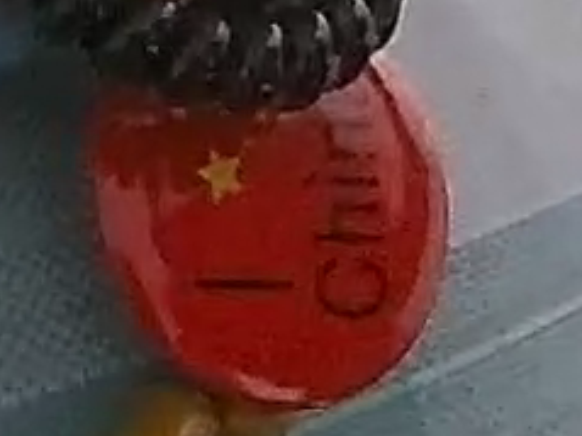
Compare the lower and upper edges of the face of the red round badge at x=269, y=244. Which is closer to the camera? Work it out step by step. Normal (right, down, forward): [0.50, -0.21, -0.84]
Result: lower
